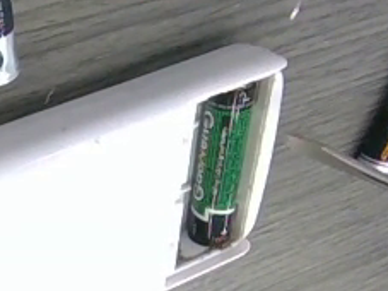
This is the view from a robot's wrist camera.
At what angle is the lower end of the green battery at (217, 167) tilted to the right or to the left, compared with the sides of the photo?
Left by 7 deg

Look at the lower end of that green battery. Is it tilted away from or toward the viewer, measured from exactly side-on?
Away

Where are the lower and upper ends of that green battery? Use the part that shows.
(207, 246) and (227, 87)

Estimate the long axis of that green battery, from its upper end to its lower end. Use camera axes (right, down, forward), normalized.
[-0.06, 0.87, 0.49]

